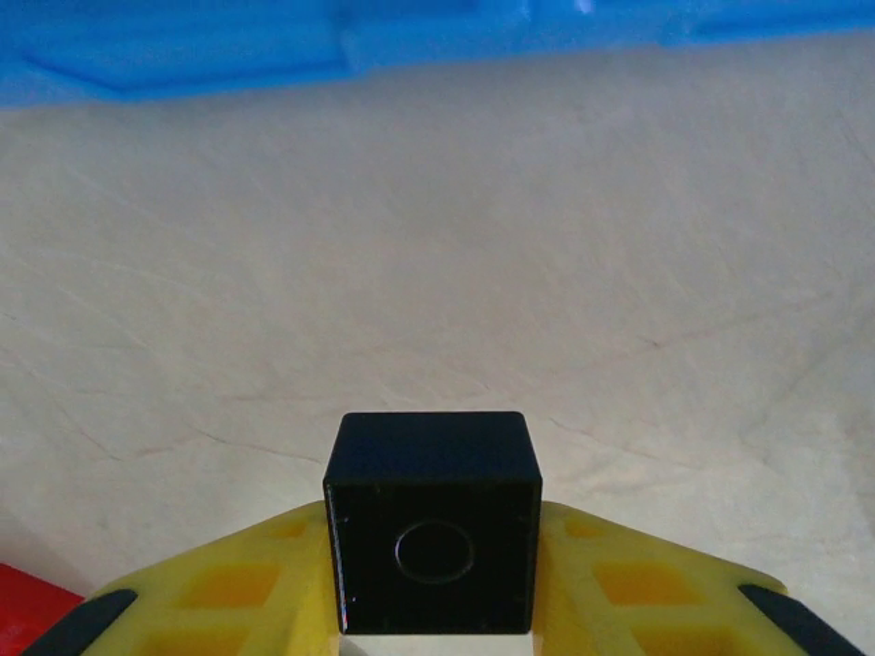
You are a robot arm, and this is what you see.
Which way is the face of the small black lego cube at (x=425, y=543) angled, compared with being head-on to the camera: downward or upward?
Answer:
down
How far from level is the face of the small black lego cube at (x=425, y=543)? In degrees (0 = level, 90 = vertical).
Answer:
8 deg
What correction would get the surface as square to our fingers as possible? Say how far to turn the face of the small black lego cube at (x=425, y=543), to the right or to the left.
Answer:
turn it right by 1 deg
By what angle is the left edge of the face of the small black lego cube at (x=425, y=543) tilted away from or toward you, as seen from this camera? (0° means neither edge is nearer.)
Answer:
away by 2 deg
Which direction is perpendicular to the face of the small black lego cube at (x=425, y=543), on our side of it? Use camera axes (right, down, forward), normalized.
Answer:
[-0.01, 0.33, -0.94]
